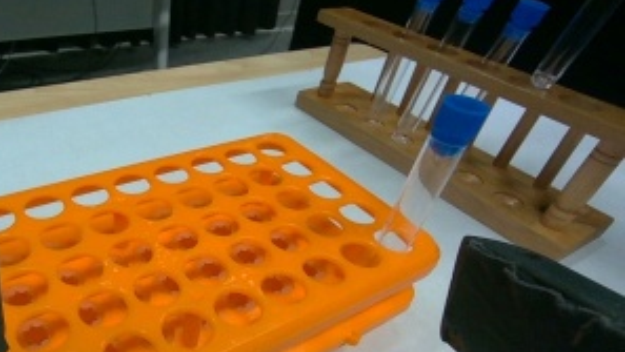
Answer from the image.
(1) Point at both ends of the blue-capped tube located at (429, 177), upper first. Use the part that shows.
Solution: (469, 97) and (392, 249)
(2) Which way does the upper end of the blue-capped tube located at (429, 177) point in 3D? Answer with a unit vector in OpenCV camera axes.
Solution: x=0.22, y=-0.80, z=-0.56
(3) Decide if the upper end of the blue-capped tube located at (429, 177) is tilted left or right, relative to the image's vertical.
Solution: right
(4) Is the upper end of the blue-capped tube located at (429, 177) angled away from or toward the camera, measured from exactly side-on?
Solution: toward
